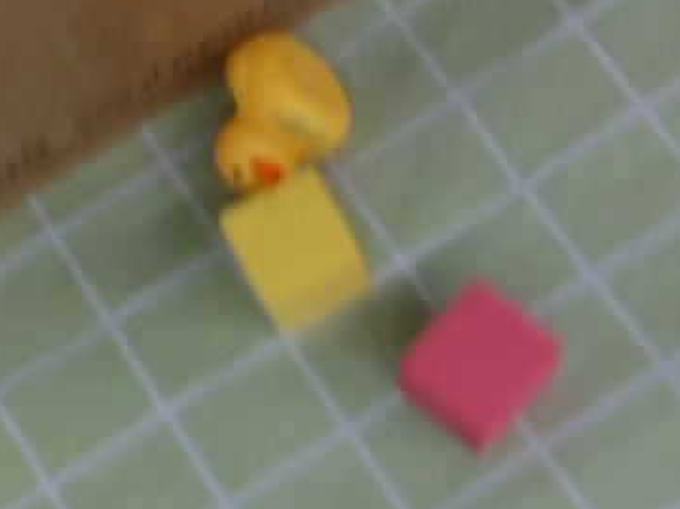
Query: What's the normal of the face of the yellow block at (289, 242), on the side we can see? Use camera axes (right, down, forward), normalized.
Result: [-0.11, -0.28, -0.95]
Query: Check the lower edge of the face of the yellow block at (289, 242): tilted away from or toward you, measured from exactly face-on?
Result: Toward me
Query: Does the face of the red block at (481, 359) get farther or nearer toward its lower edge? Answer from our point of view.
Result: Nearer
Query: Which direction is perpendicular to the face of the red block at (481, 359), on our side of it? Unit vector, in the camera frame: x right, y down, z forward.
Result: [-0.08, -0.35, -0.93]
